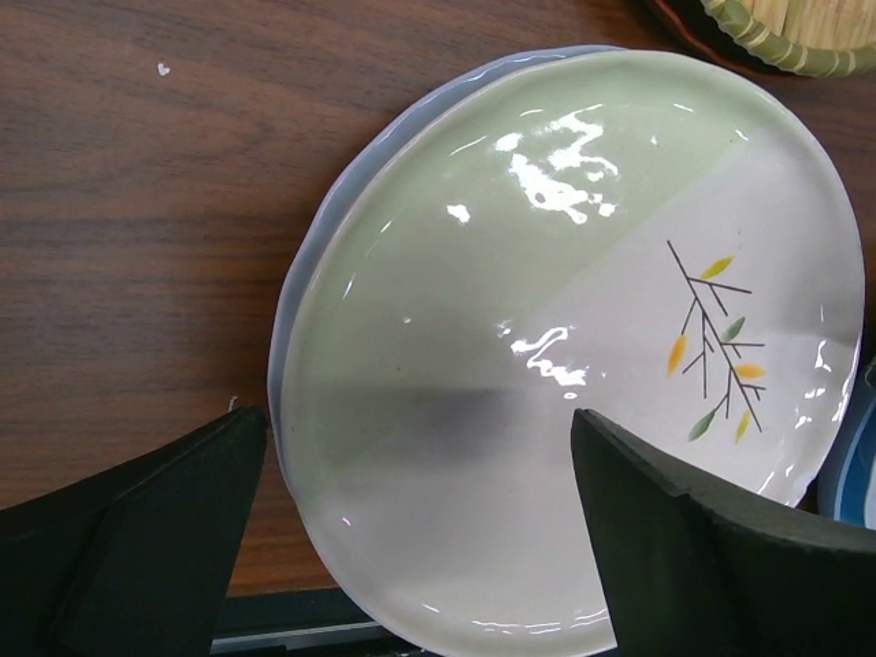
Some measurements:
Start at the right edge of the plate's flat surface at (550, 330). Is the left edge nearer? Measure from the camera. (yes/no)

yes

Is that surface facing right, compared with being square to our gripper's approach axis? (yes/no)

yes

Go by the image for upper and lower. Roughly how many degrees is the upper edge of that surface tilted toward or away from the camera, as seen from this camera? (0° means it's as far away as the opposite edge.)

17° toward the camera

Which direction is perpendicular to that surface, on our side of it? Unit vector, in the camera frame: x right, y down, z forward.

[0.26, 0.26, -0.93]

